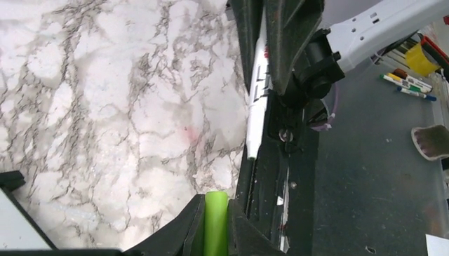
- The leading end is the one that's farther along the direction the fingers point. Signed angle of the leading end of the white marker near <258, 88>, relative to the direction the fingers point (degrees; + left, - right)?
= -6
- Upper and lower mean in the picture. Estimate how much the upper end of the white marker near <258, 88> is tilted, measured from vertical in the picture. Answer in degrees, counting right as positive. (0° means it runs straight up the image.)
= 4
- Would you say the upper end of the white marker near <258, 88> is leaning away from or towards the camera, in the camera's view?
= away
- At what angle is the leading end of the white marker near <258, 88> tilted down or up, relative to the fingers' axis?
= 26 degrees up
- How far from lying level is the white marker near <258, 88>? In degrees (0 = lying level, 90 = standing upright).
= 8 degrees
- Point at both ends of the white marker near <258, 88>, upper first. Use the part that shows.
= <264, 7> and <253, 158>
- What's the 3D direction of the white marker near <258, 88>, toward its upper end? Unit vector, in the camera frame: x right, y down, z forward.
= (0.10, -0.92, 0.38)
